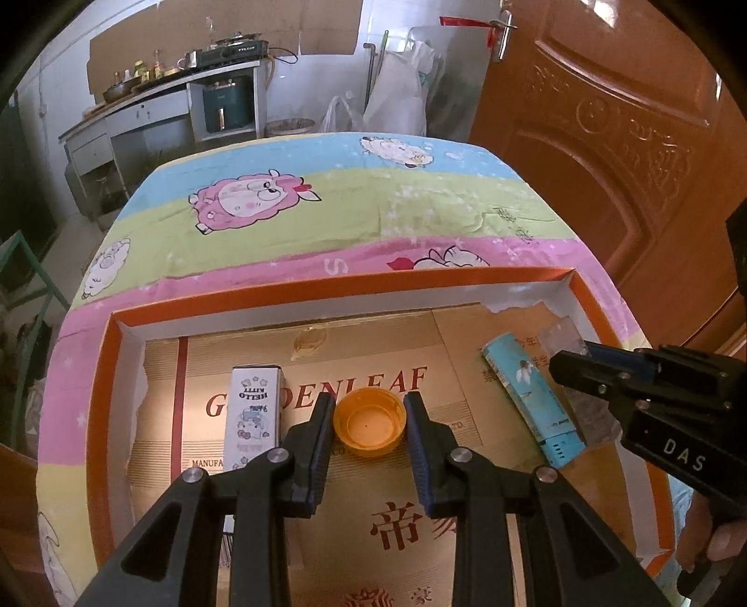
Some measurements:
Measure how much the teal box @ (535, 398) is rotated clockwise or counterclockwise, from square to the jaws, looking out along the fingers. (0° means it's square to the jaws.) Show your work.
Ends: upper (496, 336); lower (569, 461)
Axis, lower to upper (right, down, forward): [-0.40, -0.74, 0.55]
Fingers: [-0.02, -0.19, 0.98]
Result: 33 degrees counterclockwise
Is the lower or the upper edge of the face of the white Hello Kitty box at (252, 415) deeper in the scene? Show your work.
Normal (right, down, forward): [0.11, -0.67, -0.74]
Result: the upper edge
